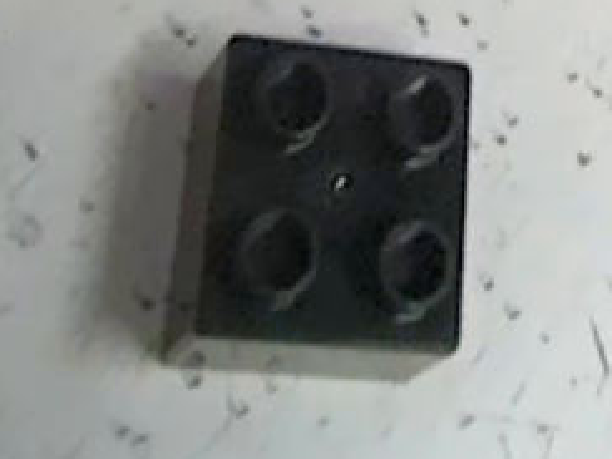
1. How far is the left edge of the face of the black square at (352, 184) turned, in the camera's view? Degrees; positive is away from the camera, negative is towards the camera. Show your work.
Normal (right, down, forward): (0.20, -0.15, -0.97)
Result: -13
